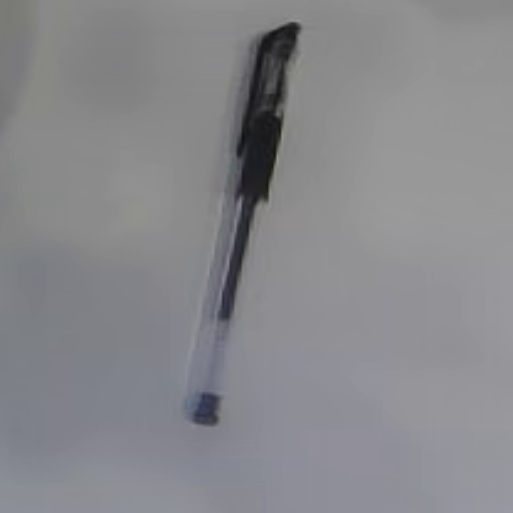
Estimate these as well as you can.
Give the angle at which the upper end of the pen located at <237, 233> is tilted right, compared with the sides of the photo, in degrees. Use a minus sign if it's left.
13
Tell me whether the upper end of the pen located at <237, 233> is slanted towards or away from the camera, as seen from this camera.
Away
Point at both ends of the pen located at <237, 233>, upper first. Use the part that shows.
<285, 24> and <193, 423>
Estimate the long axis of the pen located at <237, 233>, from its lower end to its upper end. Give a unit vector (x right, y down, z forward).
[0.17, -0.89, 0.42]
